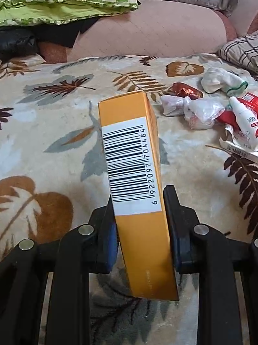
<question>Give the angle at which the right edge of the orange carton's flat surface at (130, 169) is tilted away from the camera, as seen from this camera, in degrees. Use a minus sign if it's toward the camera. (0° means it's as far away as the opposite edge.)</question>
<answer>-16</answer>
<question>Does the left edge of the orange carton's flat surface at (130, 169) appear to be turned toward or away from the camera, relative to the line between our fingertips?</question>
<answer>away</answer>
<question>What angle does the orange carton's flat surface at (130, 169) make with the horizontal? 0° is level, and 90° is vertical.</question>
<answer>46°</answer>
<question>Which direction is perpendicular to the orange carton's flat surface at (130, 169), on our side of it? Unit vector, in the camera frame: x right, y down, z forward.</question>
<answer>[-0.29, 0.00, -0.96]</answer>
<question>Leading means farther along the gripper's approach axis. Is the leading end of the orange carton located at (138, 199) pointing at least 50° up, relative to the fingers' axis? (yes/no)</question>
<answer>yes</answer>
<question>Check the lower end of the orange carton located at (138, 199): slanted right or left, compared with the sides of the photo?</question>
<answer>right</answer>
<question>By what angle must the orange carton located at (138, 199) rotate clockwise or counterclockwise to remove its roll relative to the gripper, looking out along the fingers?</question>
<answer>turn it clockwise by 9°</answer>
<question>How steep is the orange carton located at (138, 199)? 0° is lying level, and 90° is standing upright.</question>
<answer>39°</answer>
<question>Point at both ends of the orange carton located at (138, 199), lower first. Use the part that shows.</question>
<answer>(155, 303) and (124, 93)</answer>
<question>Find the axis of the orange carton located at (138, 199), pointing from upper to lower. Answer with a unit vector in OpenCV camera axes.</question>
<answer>[0.13, 0.99, -0.02]</answer>
